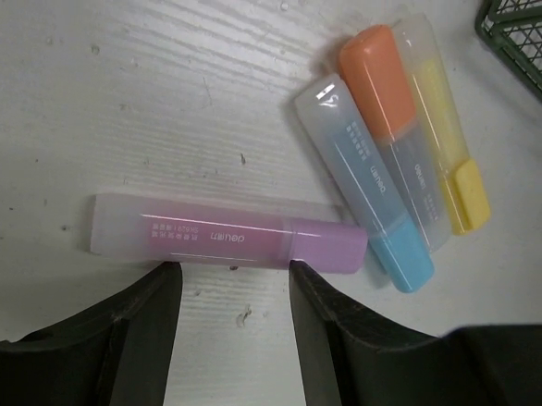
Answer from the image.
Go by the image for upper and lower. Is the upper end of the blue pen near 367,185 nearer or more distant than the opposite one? Nearer
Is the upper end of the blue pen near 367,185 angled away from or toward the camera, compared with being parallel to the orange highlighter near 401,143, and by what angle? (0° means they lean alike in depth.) Away by 5°
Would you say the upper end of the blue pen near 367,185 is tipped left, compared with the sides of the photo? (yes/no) Yes
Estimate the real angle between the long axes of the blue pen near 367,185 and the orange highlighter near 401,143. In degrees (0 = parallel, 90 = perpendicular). 6°
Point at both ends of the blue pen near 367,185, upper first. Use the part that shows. 312,85 and 422,288
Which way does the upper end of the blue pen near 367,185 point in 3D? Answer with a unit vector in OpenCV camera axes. [-0.53, -0.77, -0.37]
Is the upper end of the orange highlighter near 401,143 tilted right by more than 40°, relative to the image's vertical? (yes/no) No
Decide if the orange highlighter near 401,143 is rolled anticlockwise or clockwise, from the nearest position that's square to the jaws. Anticlockwise
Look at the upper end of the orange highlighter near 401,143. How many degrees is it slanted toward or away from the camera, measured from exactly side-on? Toward by 31°
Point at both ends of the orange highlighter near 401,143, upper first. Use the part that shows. 358,34 and 442,249
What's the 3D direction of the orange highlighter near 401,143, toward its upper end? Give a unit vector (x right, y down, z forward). [-0.49, -0.74, -0.46]
